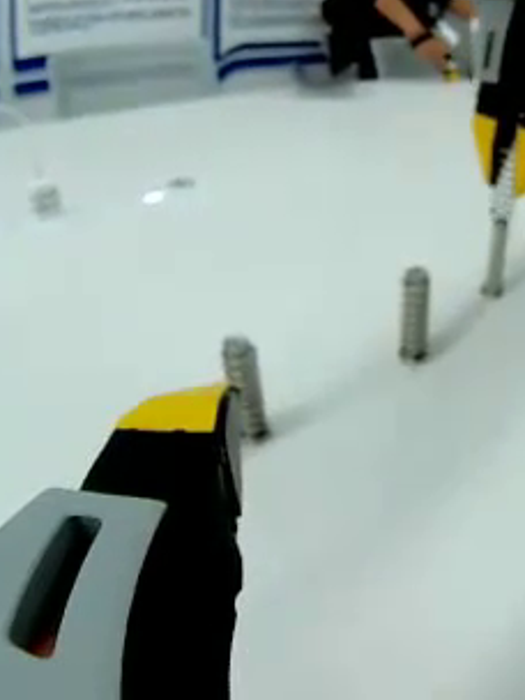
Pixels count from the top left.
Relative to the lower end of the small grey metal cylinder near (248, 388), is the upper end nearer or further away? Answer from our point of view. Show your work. Ends: upper (235, 336); lower (262, 438)
Axis, lower to upper (right, down, forward): (-0.14, -0.77, -0.63)
Result: Nearer.
